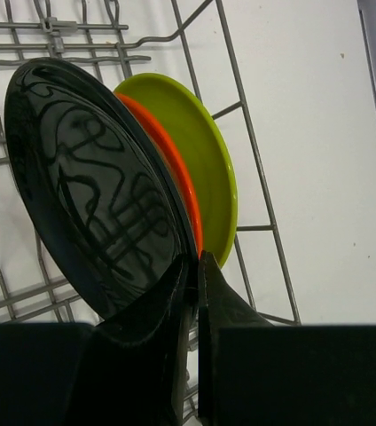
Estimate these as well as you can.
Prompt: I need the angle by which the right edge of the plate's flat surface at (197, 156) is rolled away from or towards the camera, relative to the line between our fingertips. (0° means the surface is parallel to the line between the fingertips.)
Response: Towards the camera by 38 deg

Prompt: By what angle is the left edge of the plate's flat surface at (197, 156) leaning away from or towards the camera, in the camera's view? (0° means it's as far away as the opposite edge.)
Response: Away from the camera by 40 deg

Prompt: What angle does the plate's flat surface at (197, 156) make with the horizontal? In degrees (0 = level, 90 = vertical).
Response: 72 deg

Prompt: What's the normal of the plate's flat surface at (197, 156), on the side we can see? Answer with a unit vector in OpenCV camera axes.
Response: [-0.66, 0.17, -0.74]

